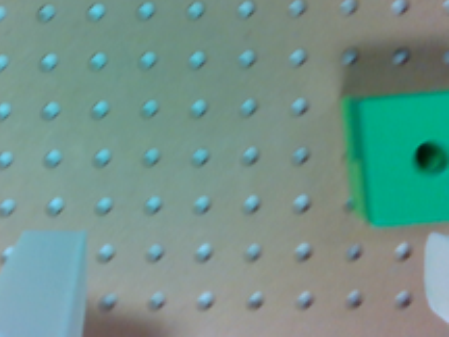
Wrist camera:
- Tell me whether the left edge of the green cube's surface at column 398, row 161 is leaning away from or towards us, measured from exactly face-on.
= Towards.
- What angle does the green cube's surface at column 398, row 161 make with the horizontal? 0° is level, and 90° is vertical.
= 4 deg.
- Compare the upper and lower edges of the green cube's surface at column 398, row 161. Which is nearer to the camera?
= Upper.
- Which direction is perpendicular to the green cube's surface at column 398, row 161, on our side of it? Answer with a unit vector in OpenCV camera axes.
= (0.07, 0.16, -0.98)
